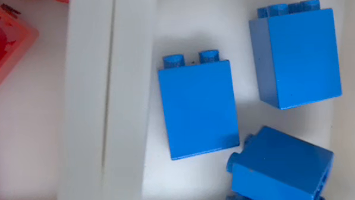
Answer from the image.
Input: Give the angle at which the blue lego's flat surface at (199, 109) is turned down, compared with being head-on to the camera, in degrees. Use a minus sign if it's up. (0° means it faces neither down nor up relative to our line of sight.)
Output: 9
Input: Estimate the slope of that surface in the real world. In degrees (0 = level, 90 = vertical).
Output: 2 deg
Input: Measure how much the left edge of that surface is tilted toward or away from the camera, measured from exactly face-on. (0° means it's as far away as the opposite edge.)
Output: toward by 6 deg
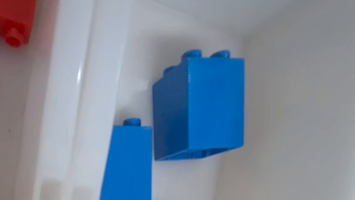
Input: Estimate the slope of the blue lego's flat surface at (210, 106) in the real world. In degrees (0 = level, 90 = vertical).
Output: 1 deg
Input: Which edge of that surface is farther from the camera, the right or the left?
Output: right
